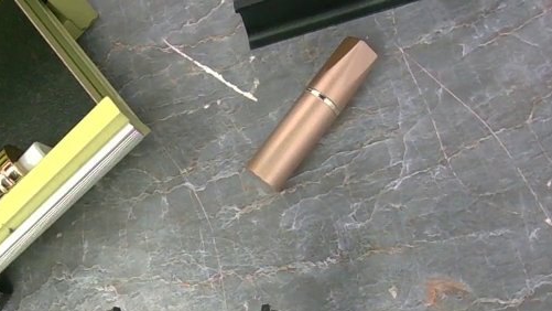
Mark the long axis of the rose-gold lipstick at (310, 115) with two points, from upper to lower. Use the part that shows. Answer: (365, 42) and (262, 180)
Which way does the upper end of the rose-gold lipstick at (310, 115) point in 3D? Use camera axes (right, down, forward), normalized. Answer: x=0.60, y=-0.80, z=0.08
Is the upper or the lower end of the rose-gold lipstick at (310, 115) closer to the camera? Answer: Lower.
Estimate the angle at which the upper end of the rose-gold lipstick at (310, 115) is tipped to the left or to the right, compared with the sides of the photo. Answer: Right by 37°.
